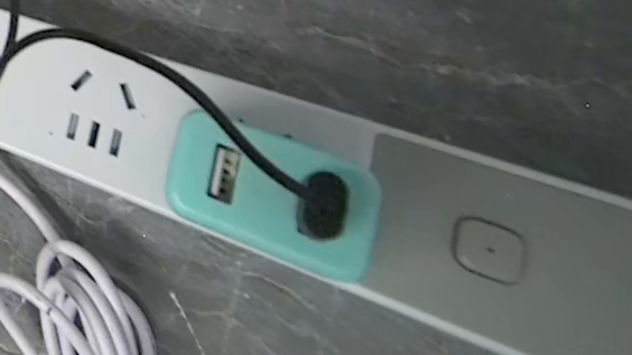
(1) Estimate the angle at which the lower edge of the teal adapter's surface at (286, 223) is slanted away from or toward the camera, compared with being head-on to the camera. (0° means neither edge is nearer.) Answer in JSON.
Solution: {"direction": "toward", "degrees": 11}
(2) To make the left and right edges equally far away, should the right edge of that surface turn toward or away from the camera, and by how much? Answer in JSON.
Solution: {"turn": "toward", "degrees": 5}
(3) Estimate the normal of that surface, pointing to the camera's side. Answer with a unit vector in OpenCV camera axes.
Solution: [0.11, -0.24, -0.96]
